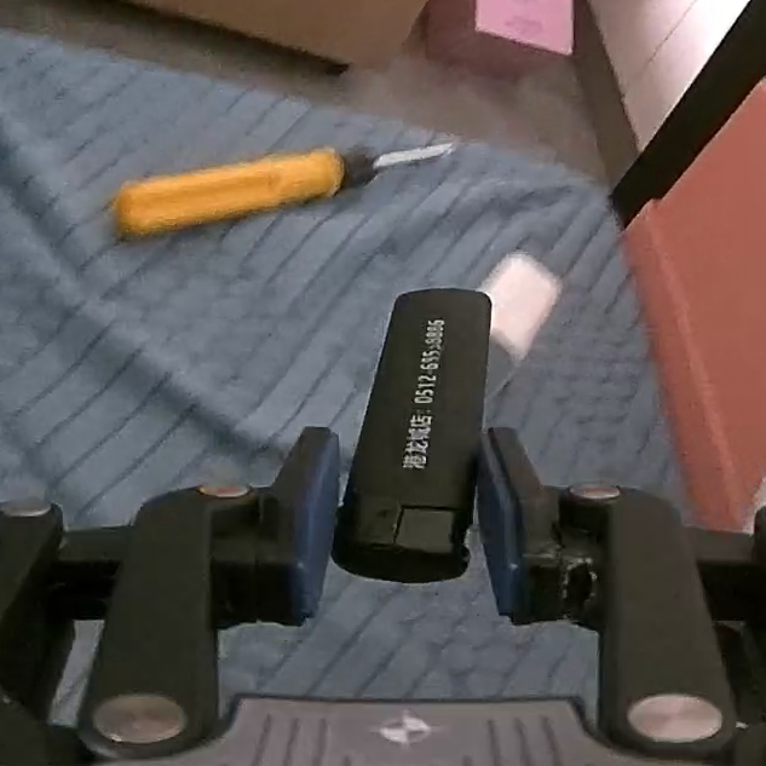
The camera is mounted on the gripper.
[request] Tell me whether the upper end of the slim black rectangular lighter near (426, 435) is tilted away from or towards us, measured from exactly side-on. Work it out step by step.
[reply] Ends: upper (456, 286); lower (395, 584)
Axis, lower to upper (right, down, forward): (0.18, -0.65, 0.74)
Result: away
